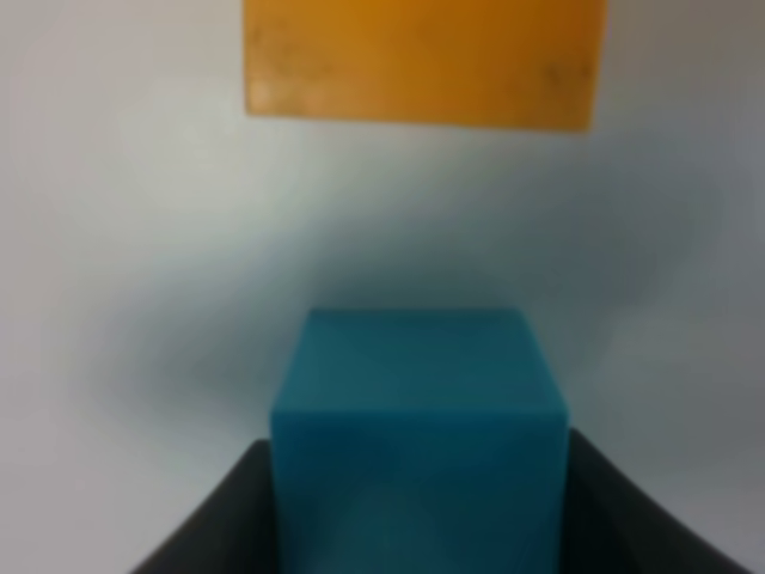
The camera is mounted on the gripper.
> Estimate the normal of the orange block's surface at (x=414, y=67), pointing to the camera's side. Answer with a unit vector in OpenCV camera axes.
[-0.03, 0.27, -0.96]
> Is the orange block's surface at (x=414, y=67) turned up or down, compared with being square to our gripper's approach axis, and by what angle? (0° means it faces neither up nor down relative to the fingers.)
Up by 6°
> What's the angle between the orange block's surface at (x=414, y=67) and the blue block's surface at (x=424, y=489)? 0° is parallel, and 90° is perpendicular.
2°
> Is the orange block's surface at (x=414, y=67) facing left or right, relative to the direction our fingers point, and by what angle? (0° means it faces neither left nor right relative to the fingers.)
Left by 2°
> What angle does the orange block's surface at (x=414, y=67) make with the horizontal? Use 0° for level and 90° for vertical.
0°
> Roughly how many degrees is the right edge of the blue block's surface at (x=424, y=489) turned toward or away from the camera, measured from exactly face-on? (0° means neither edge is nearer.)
Away from the camera by 3°
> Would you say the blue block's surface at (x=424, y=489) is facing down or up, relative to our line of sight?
Down
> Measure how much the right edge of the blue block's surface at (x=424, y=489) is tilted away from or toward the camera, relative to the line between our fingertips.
0°
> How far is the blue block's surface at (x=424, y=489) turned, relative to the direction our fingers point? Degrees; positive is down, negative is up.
-7
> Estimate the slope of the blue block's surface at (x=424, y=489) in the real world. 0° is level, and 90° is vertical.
1°
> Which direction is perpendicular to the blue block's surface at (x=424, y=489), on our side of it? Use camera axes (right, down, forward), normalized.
[0.00, 0.25, -0.97]
